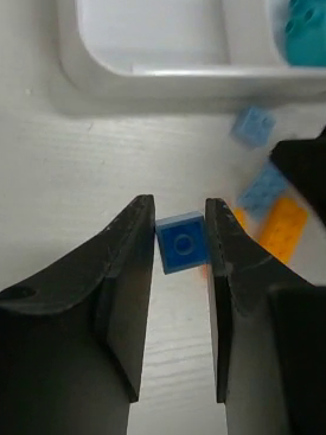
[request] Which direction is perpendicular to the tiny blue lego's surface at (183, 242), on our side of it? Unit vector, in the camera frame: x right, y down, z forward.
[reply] (-0.08, 0.03, -1.00)
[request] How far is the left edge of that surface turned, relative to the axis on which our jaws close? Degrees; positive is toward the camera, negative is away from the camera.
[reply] 1
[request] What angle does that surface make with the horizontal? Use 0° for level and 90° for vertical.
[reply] 25 degrees
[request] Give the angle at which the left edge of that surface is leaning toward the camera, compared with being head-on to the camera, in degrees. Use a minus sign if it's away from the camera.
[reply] -2
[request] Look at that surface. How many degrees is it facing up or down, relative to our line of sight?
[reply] 5 degrees down
